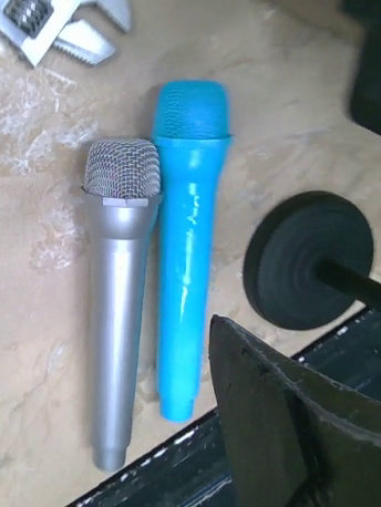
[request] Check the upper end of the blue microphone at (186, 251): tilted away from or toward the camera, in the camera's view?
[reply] Toward the camera.
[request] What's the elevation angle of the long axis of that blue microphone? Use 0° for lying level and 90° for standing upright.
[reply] 5°.
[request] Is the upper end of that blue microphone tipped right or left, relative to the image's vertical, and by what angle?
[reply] 3° right.
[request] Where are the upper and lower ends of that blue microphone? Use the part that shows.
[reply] (194, 80) and (178, 422)
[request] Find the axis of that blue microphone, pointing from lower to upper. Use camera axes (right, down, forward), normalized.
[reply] [0.05, -0.92, -0.39]
